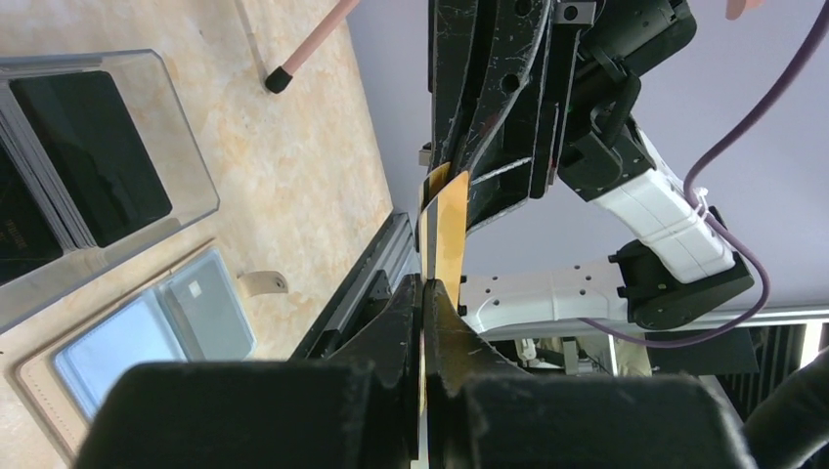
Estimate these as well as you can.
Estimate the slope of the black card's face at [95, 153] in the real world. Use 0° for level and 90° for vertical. 1°
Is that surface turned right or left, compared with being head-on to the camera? right
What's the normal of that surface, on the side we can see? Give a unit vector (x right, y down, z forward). [0.96, -0.11, -0.27]
